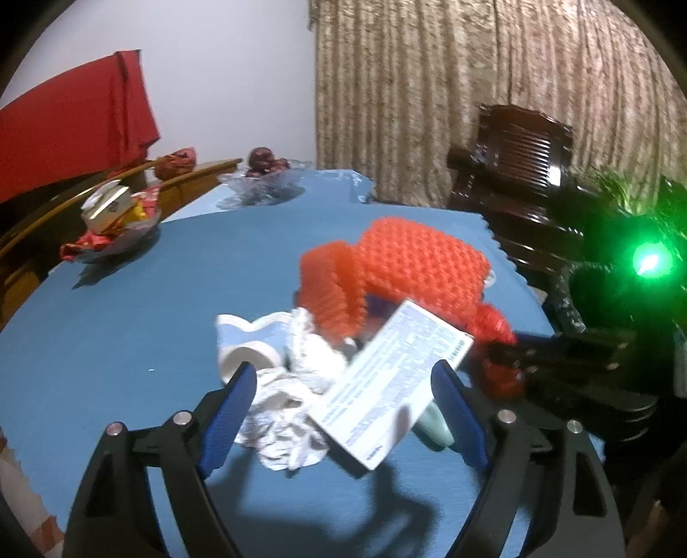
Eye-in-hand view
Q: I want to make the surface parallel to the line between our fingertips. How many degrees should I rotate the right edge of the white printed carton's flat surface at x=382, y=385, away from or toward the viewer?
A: Turn it away from the viewer by 13 degrees
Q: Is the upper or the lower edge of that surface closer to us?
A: Lower
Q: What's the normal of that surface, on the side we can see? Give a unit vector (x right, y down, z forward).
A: (-0.21, -0.57, -0.79)
